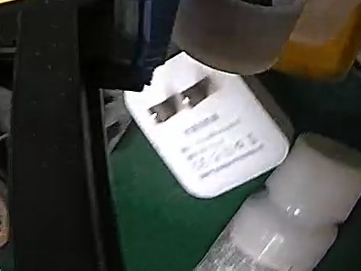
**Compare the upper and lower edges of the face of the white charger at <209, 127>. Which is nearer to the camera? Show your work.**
Normal (right, down, forward): [-0.32, 0.32, -0.89]
Result: the upper edge

